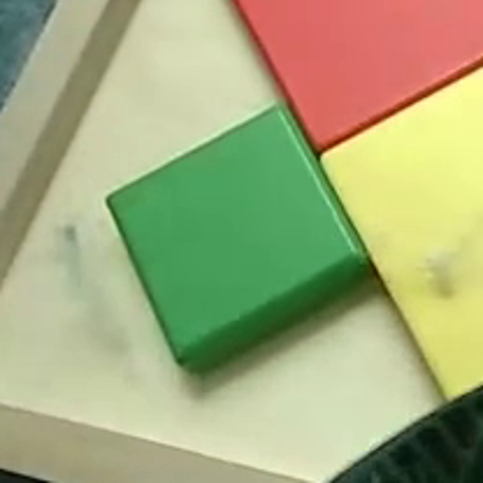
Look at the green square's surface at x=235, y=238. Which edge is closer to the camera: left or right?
right
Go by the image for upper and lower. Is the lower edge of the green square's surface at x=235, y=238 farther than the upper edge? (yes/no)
no
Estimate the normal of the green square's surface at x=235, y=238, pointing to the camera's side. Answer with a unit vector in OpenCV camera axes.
[-0.38, -0.36, -0.85]
